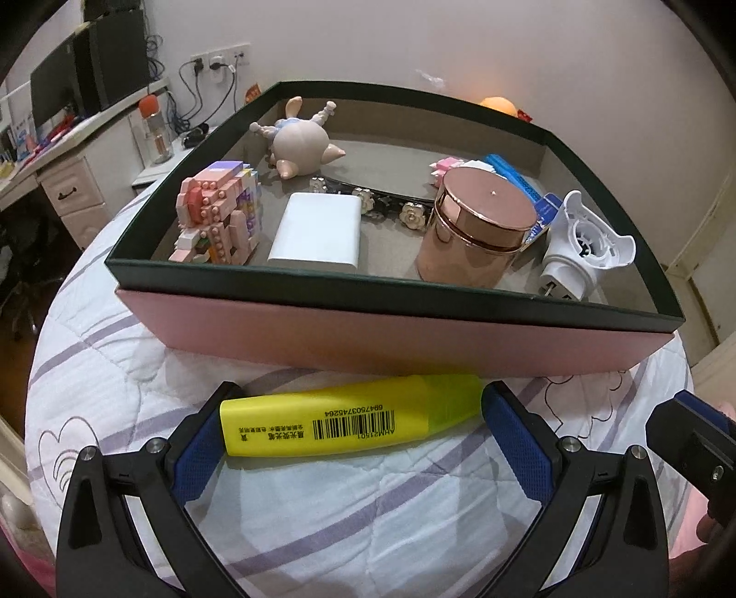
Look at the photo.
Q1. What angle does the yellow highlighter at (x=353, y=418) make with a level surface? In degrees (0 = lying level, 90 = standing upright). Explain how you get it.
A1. Ends: right (x=482, y=385); left (x=222, y=433)
Axis, left to right (right, down, forward): (0.97, -0.12, 0.22)
Up: (0.11, -0.56, -0.82)
Result: 0 deg

